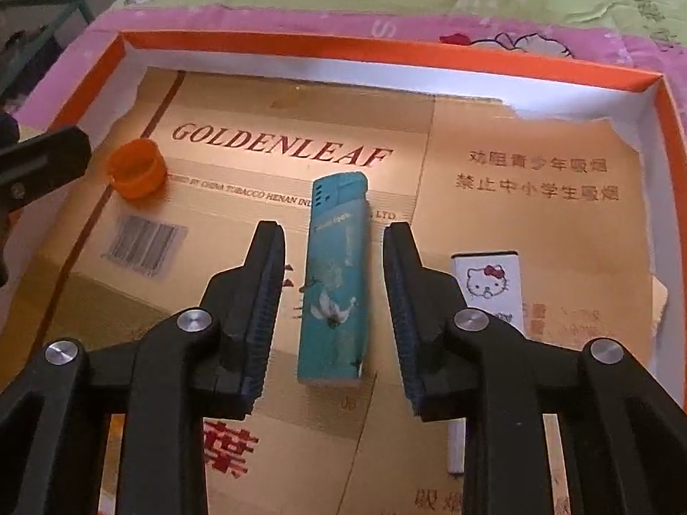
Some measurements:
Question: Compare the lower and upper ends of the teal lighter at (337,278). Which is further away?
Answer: The upper end

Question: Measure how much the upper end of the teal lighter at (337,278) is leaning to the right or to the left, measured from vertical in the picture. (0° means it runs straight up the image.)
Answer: 1° to the right

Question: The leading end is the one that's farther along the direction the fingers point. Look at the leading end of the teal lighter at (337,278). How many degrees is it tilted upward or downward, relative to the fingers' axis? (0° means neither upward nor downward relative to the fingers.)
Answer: 36° upward

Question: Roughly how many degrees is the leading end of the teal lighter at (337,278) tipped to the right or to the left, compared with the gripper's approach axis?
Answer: 2° to the right

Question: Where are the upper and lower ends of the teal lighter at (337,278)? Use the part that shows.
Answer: (340,171) and (334,385)

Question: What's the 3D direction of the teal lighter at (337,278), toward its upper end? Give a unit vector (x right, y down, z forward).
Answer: [0.02, -0.93, 0.36]

